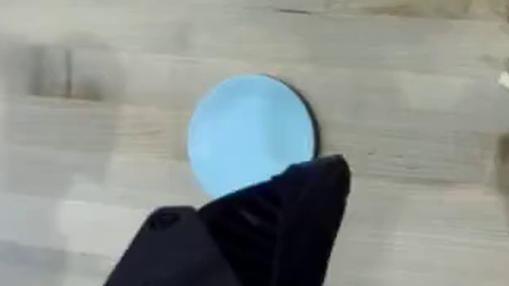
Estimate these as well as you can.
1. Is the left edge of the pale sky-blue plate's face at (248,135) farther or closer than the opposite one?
Farther.
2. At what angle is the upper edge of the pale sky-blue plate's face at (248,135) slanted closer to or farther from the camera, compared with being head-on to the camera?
Closer by 1°.
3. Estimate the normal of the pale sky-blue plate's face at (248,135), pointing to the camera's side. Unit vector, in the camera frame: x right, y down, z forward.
x=-0.51, y=0.02, z=-0.86
